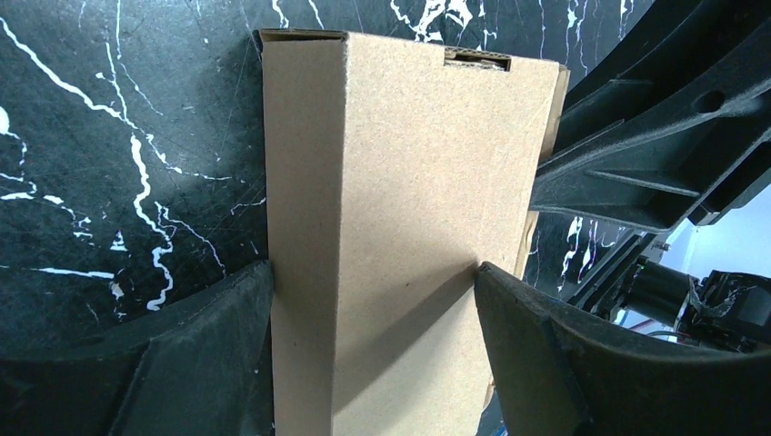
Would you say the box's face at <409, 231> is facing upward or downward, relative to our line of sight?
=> Down
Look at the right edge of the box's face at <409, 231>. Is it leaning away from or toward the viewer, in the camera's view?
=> Away
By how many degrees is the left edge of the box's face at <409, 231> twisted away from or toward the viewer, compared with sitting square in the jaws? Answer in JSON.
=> {"direction": "toward", "degrees": 36}
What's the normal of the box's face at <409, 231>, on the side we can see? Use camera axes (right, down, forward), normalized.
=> (0.60, 0.32, -0.73)
